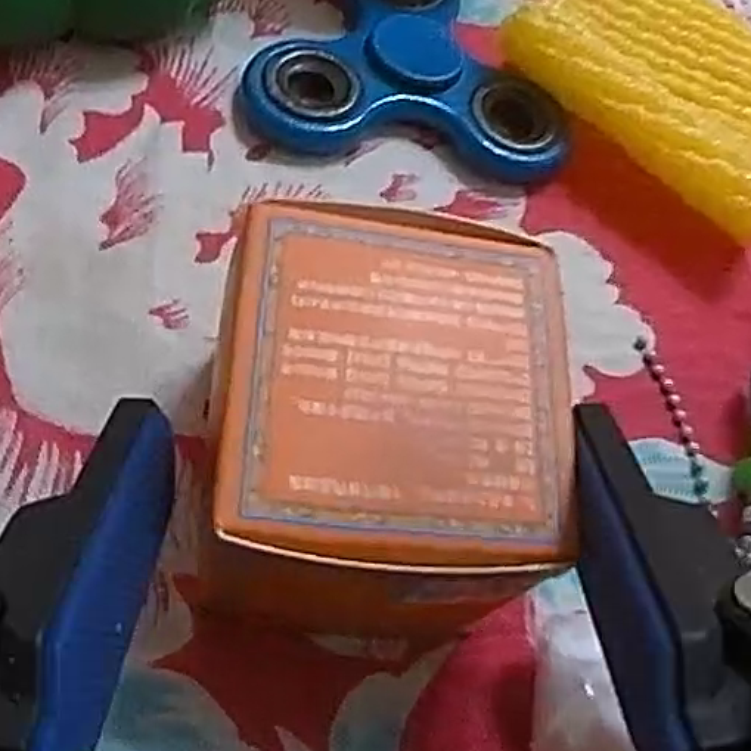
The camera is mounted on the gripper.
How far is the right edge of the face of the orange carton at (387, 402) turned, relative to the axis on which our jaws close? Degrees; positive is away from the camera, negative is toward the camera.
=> 12
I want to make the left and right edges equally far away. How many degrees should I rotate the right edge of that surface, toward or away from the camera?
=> Turn it toward the camera by 14 degrees.
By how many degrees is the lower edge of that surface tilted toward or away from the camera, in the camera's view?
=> Toward by 20 degrees.
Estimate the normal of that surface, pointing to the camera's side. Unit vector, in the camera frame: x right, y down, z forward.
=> (0.21, -0.36, -0.91)
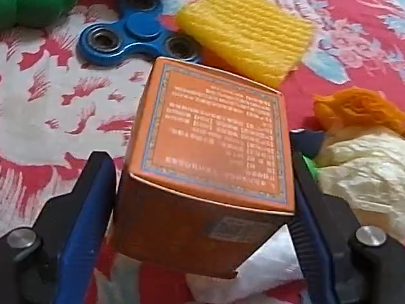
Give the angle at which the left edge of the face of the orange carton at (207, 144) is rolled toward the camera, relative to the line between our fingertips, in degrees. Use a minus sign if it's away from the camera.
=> 15
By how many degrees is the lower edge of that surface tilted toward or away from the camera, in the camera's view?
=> Toward by 34 degrees.
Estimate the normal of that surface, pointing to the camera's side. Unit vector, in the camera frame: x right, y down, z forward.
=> (0.27, -0.53, -0.81)
